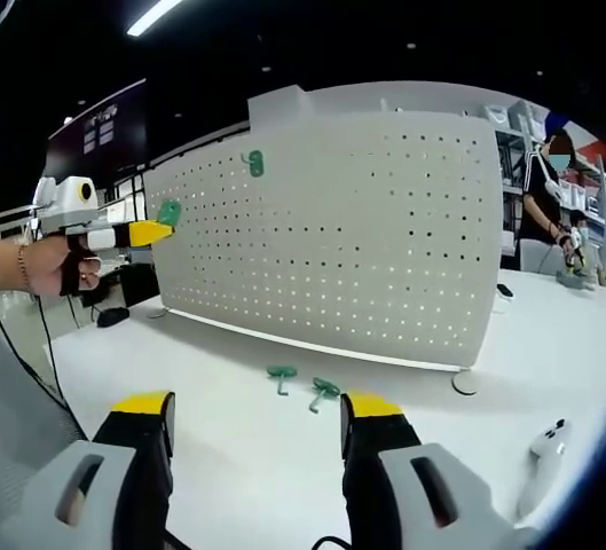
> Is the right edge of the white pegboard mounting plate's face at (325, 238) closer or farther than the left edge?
Closer.
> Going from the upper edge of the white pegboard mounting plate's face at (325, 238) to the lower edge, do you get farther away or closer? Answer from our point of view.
Farther away.
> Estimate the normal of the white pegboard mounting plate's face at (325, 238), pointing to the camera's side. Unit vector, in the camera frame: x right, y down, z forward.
[-0.39, 0.27, -0.88]
